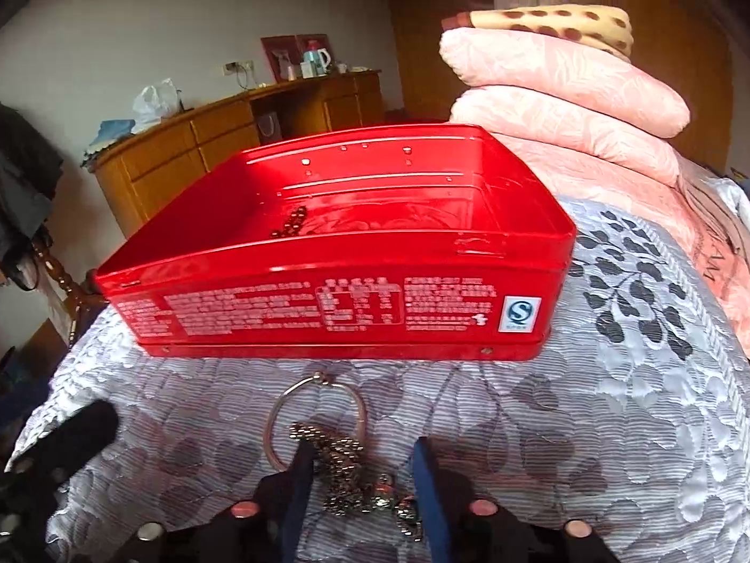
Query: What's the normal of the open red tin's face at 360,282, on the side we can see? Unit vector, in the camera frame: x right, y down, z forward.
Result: [-0.09, 0.60, -0.80]
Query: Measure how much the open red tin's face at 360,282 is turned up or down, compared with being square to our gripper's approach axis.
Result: 37 degrees down
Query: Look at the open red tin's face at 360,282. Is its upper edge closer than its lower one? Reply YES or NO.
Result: YES
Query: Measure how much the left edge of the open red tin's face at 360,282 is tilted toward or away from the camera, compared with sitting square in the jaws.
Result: 7 degrees away from the camera
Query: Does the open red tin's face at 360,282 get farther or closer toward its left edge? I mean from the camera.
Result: farther
